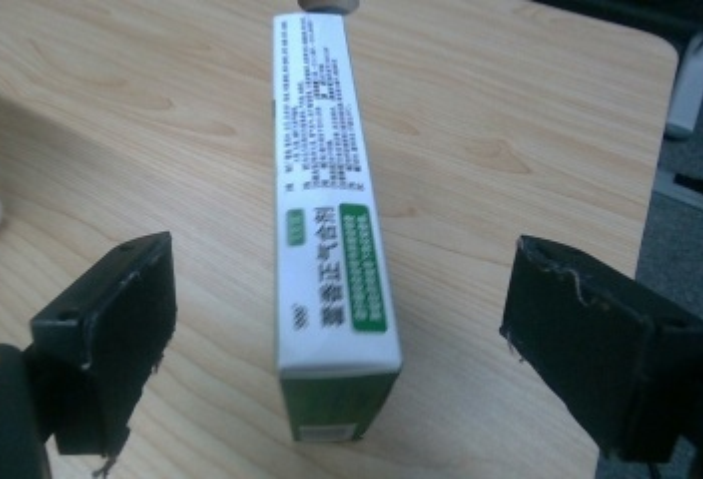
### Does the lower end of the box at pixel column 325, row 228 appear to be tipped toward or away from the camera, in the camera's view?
Toward

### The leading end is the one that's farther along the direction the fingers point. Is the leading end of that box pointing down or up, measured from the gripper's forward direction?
Up

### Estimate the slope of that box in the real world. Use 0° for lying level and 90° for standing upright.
1°

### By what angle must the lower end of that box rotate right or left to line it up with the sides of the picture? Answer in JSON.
{"turn": "left", "degrees": 3}

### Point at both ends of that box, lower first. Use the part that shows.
column 337, row 440 and column 312, row 11

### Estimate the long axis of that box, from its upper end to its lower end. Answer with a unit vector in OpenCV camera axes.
[0.08, 0.85, -0.52]

